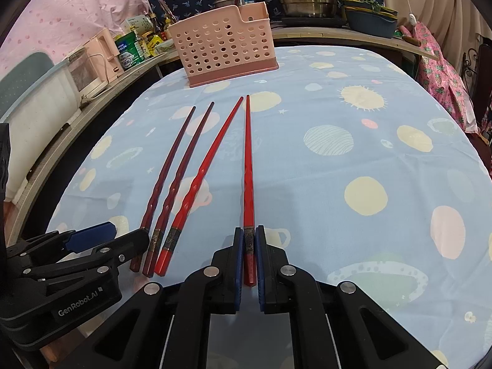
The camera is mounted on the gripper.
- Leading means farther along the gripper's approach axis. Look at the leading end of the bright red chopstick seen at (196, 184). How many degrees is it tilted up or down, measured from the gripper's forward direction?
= up by 40°
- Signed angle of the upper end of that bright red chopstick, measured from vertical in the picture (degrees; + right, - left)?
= 25
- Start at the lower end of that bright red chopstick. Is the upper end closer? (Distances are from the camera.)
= no
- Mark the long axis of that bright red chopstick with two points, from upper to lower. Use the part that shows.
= (242, 96) and (158, 274)
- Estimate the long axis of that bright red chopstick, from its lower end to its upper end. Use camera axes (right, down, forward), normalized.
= [0.24, -0.79, 0.56]
